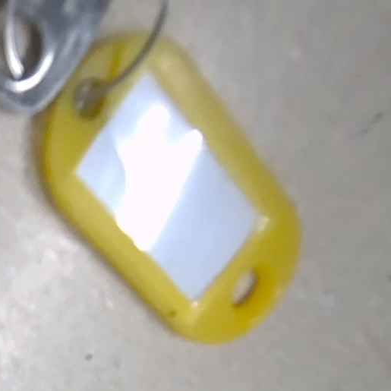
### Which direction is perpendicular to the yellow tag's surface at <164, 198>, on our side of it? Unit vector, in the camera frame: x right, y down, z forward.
x=0.64, y=0.07, z=-0.77

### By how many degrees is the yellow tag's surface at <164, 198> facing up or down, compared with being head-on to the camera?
down by 5 deg

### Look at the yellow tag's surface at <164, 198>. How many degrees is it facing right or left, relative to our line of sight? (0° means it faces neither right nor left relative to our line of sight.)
right by 37 deg

